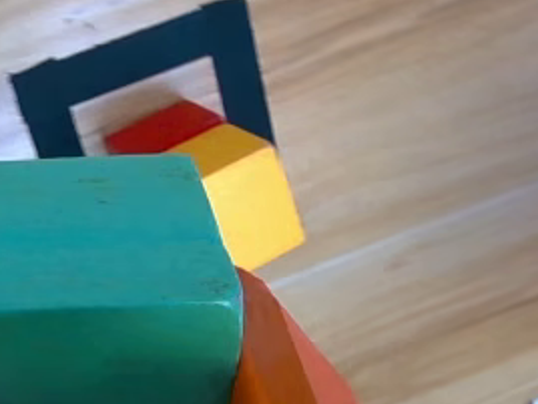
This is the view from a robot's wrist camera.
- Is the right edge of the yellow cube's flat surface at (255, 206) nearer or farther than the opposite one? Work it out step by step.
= Normal (right, down, forward): (0.49, 0.24, -0.84)
Result: farther
